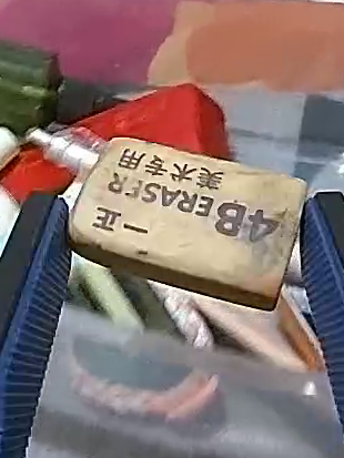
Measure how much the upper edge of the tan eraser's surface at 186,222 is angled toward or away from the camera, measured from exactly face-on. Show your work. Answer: Normal (right, down, forward): (-0.06, -0.43, -0.90)
Result: 26° away from the camera
